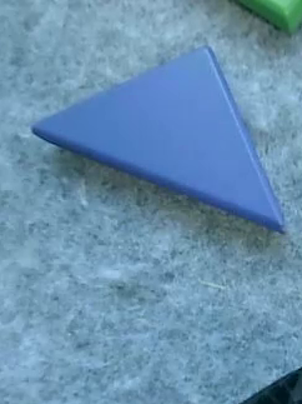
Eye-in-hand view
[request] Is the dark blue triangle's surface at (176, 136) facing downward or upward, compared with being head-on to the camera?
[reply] up
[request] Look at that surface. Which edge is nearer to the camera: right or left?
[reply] right
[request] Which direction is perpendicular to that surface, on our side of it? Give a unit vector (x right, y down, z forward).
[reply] (-0.34, -0.26, -0.91)
